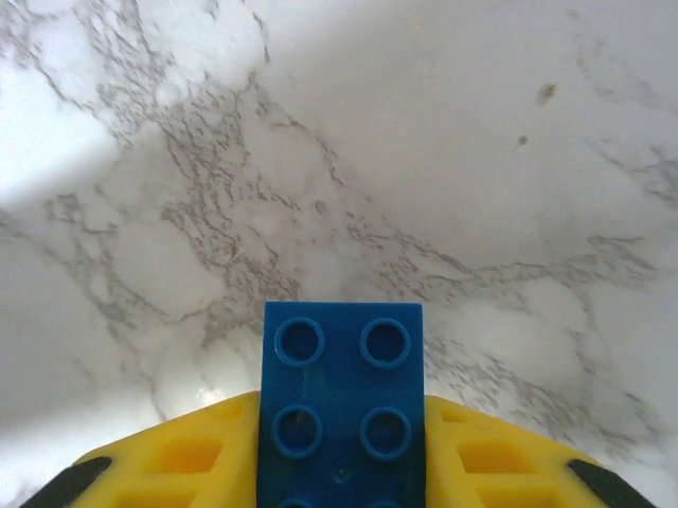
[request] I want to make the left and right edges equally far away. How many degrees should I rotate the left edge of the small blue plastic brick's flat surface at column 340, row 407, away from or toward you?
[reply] turn it 3 degrees toward me
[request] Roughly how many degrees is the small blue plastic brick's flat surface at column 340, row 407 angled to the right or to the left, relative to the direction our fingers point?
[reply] 3 degrees to the left
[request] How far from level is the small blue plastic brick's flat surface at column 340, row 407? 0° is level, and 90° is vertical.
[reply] 4 degrees
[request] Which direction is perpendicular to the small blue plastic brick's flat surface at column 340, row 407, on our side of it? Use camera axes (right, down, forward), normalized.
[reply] [-0.05, -0.17, -0.98]
